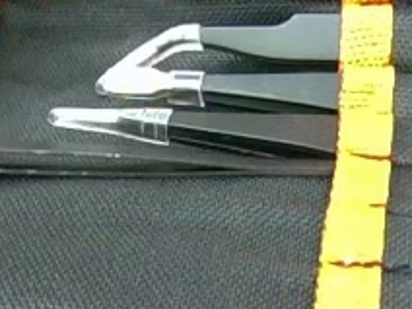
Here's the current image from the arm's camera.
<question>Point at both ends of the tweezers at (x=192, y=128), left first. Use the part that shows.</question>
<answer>(x=49, y=117) and (x=336, y=141)</answer>
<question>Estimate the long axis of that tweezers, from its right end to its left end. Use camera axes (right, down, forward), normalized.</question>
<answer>[-0.96, -0.10, 0.26]</answer>
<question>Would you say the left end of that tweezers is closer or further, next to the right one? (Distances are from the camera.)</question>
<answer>Further</answer>
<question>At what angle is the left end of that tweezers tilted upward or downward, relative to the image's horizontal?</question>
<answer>Up by 5 deg</answer>
